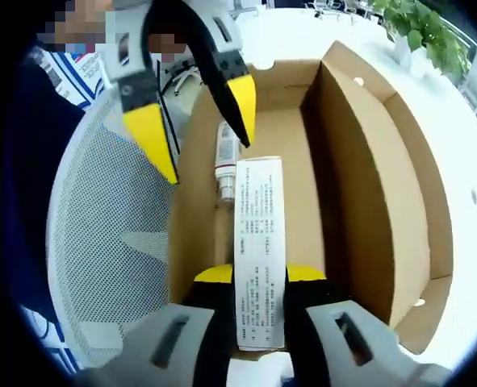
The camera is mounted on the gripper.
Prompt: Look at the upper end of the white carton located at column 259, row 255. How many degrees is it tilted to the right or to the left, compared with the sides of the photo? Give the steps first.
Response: Ends: upper column 259, row 157; lower column 258, row 350
Result: 0 degrees.

